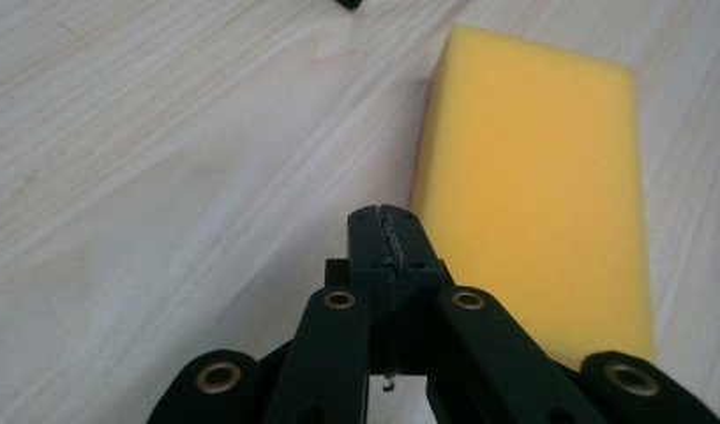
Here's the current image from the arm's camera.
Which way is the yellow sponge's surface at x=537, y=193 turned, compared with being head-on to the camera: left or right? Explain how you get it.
Normal (right, down, forward): (0.11, -0.33, -0.94)
Result: Right.
